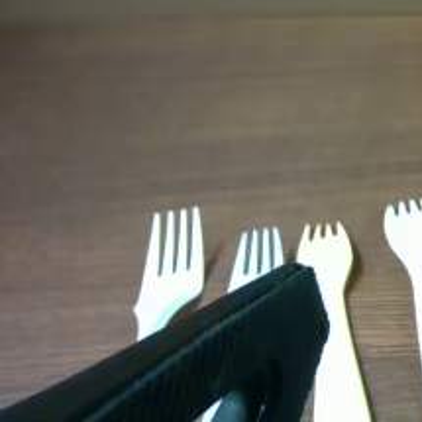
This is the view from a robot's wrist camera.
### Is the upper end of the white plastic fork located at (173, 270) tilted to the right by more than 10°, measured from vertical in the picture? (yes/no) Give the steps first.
Ends: upper (196, 207); lower (148, 339)
Result: yes

